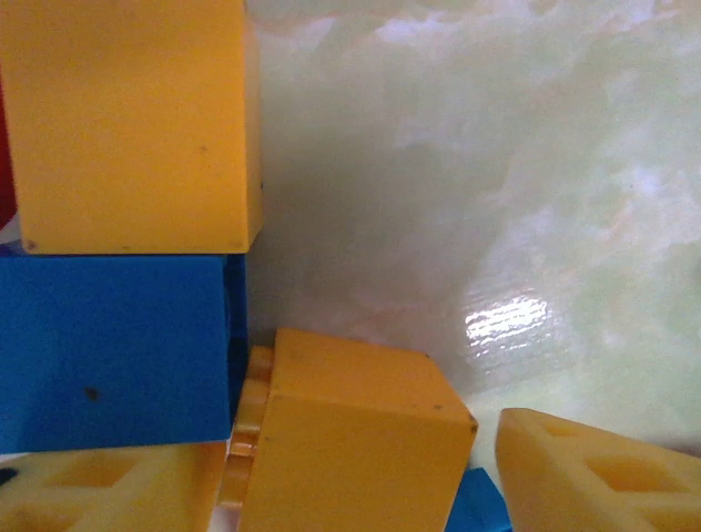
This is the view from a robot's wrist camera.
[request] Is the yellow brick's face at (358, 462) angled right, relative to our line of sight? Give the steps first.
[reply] Normal (right, down, forward): (0.11, 0.18, -0.98)
Result: yes
